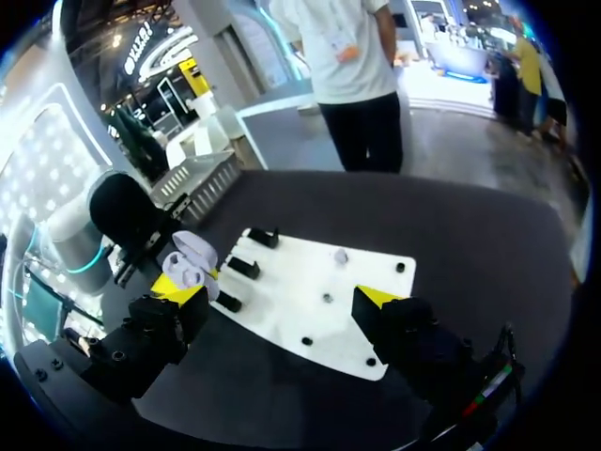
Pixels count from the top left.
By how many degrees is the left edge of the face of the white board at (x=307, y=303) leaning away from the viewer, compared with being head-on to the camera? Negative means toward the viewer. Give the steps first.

Normal (right, down, forward): (-0.33, -0.61, -0.72)
Result: 18

